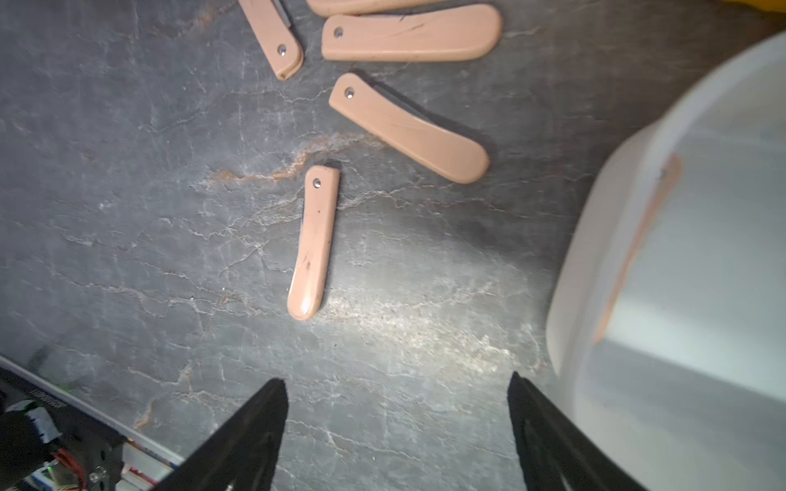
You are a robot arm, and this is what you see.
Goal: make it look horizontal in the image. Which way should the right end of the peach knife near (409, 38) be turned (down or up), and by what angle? Turn it 1 degree down.
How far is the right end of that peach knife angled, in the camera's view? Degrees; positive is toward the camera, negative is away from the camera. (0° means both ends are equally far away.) 15
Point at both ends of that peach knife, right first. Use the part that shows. (501, 36) and (320, 40)
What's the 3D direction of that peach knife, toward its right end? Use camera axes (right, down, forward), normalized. (0.96, 0.15, -0.25)
